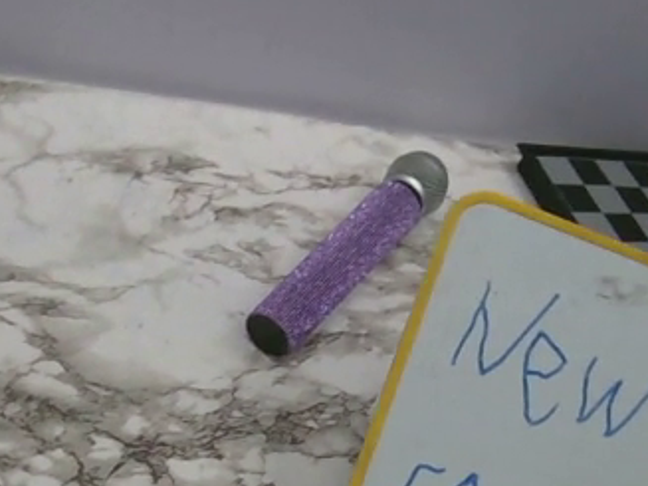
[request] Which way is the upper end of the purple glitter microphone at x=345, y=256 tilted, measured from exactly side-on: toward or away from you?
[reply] Away
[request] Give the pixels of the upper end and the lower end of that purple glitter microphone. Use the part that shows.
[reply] x=439, y=160 and x=256, y=346
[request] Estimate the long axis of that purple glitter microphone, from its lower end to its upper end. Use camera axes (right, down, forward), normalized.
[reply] (0.51, -0.48, 0.71)
